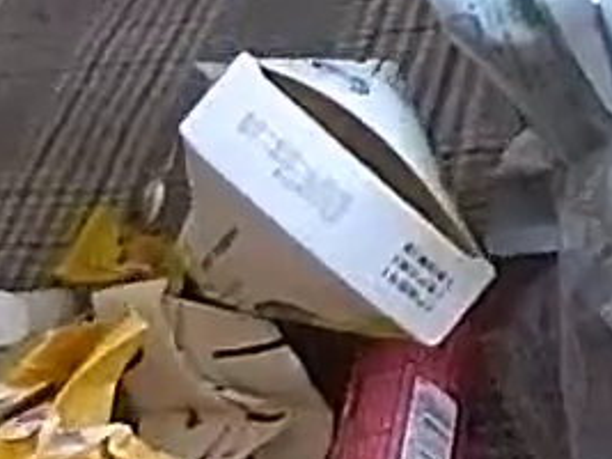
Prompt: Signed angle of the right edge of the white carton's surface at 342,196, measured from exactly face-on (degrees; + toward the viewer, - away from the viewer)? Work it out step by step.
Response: Normal (right, down, forward): [0.10, 0.01, -0.99]
Result: -7

